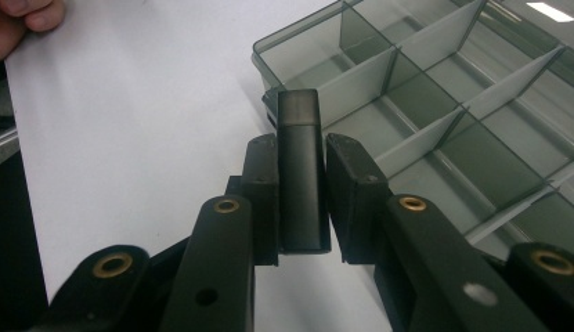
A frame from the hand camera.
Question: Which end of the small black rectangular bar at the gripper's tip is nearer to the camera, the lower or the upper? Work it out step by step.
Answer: Ends: upper (295, 91); lower (307, 253)
Axis, lower to upper (right, down, forward): [-0.05, -0.94, 0.33]
Result: The lower end

